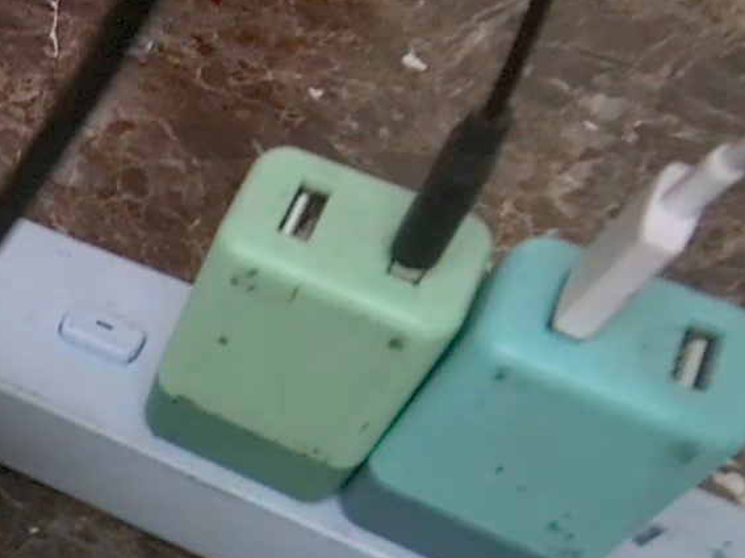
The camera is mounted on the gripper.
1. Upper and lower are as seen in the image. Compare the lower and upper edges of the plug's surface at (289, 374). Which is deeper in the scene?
the lower edge
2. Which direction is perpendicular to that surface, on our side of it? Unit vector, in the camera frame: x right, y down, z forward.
[-0.23, 0.59, -0.78]
